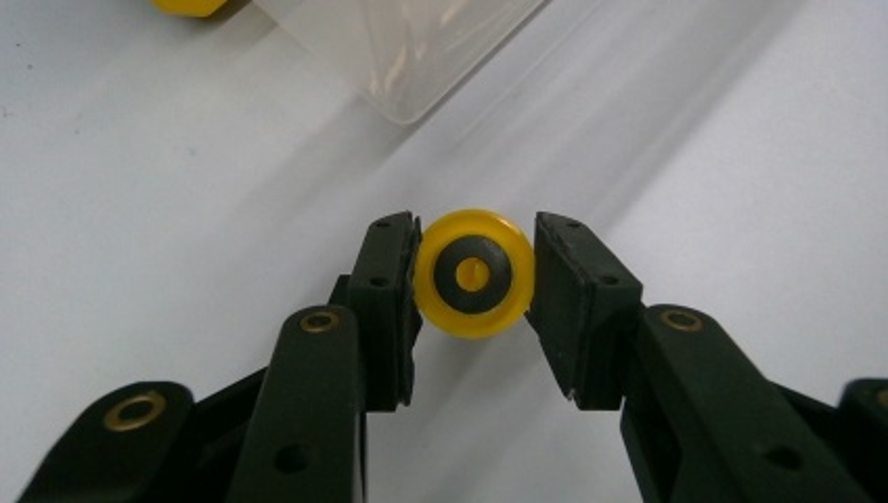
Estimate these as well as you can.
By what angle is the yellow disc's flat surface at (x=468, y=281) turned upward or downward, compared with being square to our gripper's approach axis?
4 degrees up
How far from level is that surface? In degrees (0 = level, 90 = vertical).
31 degrees
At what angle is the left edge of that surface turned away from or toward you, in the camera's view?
13 degrees away
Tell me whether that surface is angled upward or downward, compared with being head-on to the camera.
Down
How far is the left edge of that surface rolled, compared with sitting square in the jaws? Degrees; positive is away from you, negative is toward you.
15
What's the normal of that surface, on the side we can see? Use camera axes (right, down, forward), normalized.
[-0.26, 0.22, -0.94]
